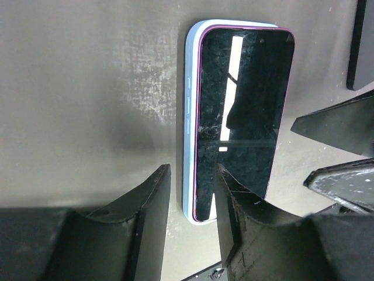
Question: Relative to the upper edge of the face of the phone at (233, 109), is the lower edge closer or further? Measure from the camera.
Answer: Further

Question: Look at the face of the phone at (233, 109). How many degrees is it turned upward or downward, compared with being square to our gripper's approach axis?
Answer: Up by 25°

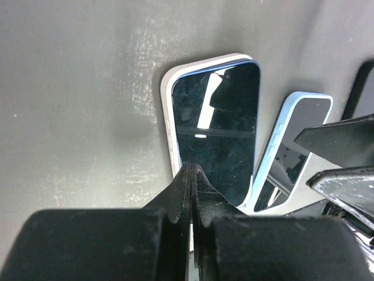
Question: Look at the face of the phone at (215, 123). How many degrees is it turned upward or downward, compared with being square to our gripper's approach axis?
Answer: Up by 19°

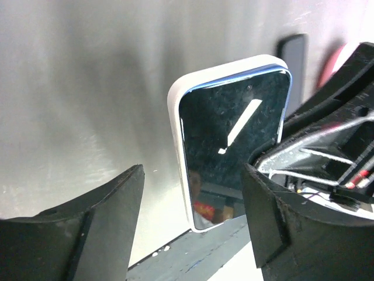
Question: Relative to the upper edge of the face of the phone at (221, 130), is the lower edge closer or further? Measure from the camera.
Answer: Further

